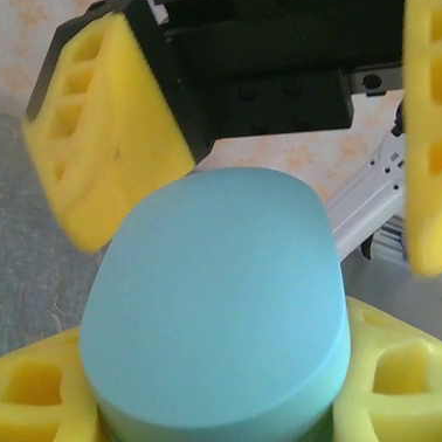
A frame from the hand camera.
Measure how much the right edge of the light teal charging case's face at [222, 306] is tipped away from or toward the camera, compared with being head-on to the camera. Toward the camera by 4°.
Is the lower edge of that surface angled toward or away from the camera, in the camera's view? Toward the camera.
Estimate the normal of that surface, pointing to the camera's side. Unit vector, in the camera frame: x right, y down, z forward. (-0.06, -0.81, -0.58)
